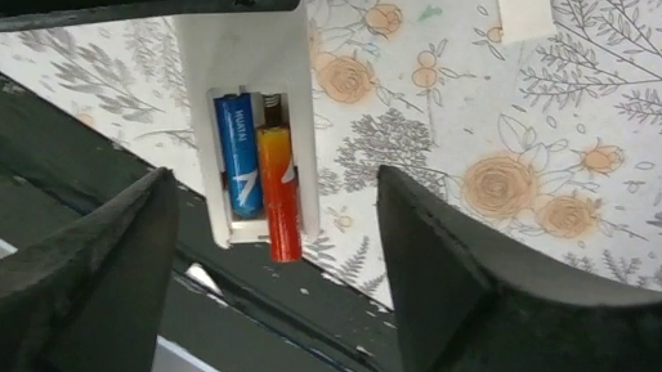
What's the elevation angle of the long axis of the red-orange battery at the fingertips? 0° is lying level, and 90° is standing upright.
1 deg
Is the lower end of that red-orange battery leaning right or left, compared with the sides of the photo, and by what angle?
7 deg right
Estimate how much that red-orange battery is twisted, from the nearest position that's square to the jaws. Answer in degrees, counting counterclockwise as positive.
6
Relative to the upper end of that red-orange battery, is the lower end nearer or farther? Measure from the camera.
farther
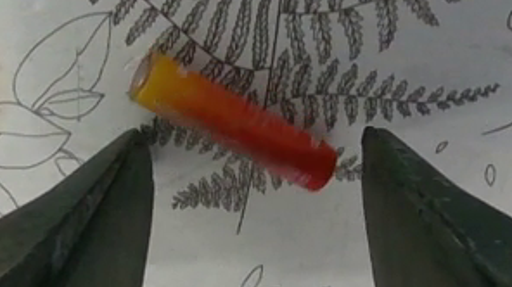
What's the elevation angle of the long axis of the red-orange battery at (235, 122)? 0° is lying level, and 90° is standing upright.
0 deg
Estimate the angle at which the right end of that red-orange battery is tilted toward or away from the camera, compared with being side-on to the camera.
21 deg away from the camera
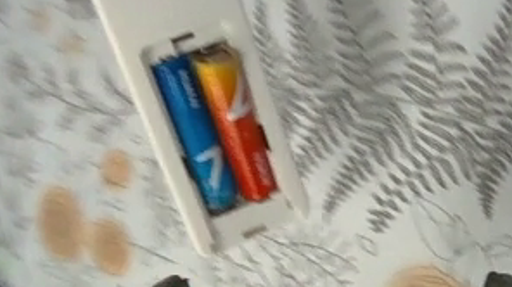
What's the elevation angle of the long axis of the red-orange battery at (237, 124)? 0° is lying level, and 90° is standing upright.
21 deg
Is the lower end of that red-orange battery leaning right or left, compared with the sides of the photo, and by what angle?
18 deg right
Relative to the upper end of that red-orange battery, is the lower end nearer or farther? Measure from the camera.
farther
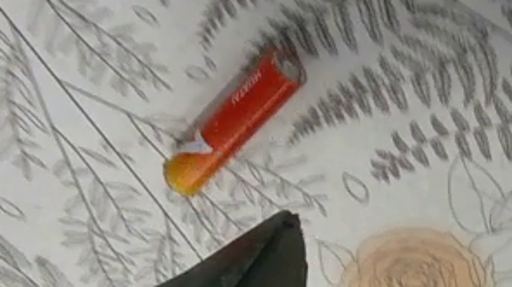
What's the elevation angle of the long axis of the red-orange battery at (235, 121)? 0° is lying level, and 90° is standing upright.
2 deg
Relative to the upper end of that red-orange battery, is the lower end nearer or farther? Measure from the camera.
farther
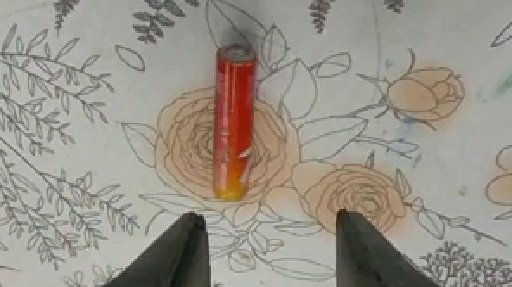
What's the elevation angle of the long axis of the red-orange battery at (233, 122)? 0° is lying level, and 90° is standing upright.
1 deg
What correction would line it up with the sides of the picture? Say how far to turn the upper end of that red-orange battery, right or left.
turn it 5 deg left
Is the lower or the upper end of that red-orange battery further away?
the lower end
